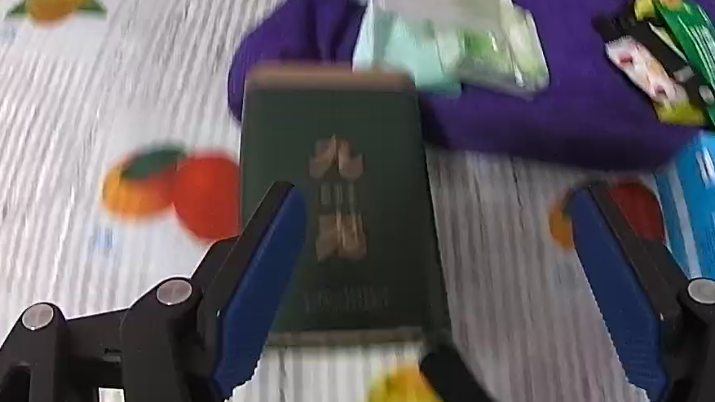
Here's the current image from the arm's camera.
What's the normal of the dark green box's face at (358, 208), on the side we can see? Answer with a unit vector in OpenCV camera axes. (0.09, -0.37, -0.93)
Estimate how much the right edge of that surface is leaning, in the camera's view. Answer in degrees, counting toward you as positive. -6
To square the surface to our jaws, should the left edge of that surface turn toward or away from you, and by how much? Turn it 12 deg away from me
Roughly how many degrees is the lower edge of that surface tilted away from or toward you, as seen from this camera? 21 deg toward
